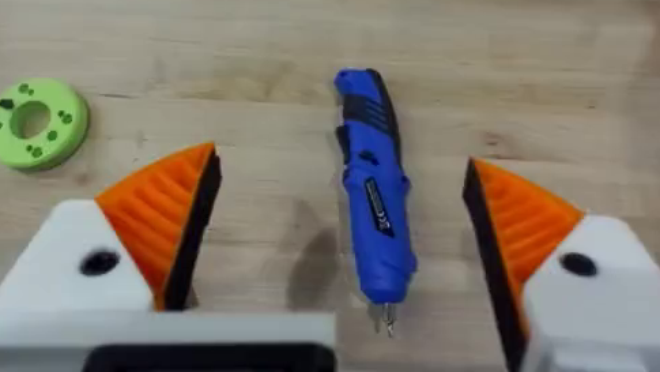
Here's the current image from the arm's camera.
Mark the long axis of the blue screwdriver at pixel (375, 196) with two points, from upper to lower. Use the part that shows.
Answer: (362, 67) and (389, 335)
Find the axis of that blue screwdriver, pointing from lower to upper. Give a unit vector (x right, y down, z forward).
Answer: x=-0.06, y=-0.96, z=0.28
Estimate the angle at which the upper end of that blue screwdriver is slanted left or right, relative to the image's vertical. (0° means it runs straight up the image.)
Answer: Left by 6 deg
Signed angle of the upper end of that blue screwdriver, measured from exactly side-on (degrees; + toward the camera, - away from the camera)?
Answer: -16
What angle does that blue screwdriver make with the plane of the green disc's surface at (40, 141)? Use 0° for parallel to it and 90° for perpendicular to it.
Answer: 3 deg
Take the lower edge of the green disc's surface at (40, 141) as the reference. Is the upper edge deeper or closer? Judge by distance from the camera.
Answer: Deeper
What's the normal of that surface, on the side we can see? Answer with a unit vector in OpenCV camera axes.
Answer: x=-0.01, y=-0.23, z=-0.97
